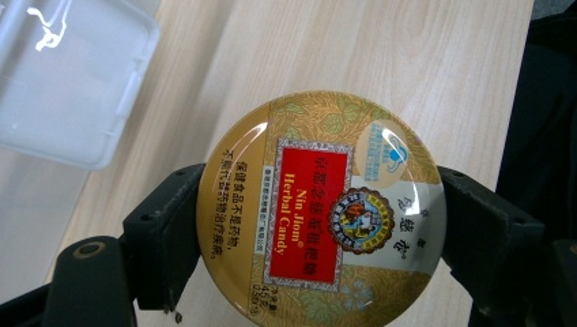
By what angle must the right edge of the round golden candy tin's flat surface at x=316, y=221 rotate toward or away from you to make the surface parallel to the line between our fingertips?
Turn it 2 deg away from me
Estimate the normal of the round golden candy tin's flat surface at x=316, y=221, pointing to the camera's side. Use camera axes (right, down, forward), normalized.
x=-0.04, y=-0.03, z=-1.00
